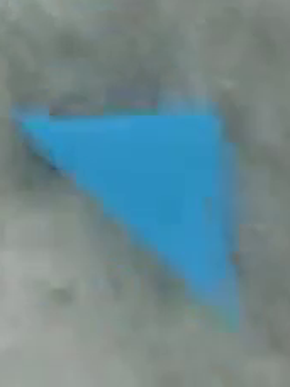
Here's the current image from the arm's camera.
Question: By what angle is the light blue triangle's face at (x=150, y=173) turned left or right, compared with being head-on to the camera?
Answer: Right by 9°

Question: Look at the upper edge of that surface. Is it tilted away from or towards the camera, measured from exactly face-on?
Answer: Towards the camera

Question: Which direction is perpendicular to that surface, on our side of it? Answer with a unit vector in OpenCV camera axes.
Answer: x=0.15, y=0.17, z=-0.97

